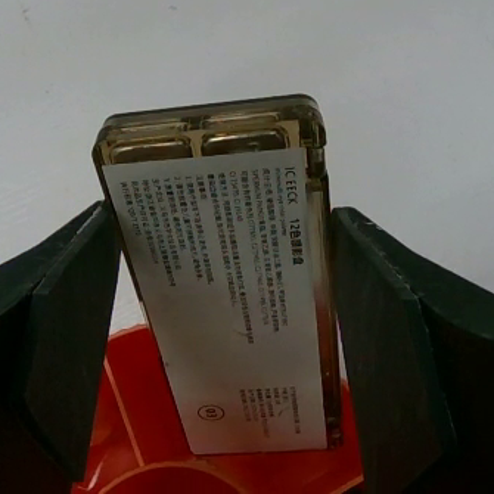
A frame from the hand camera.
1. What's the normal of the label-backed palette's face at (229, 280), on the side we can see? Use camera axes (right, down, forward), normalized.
[-0.05, 0.64, -0.77]
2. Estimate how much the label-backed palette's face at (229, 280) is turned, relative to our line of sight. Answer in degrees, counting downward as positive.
43
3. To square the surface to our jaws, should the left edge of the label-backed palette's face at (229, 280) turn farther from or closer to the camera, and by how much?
Turn it closer to the camera by 4°.
